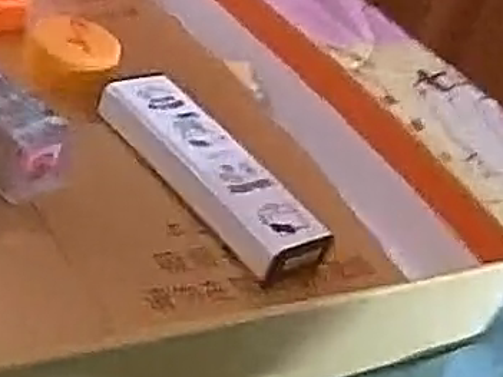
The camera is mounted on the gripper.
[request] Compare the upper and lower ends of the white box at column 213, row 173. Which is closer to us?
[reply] lower
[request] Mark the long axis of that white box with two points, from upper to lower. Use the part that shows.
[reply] column 115, row 77 and column 308, row 273
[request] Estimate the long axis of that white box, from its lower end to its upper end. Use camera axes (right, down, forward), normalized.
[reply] x=-0.64, y=-0.64, z=0.44
